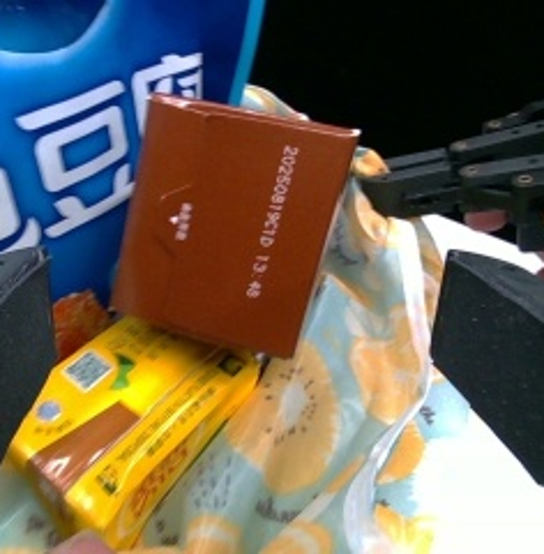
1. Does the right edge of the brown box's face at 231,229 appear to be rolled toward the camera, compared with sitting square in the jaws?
Yes
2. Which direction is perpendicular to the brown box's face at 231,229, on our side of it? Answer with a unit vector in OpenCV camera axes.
x=-0.05, y=0.21, z=-0.98
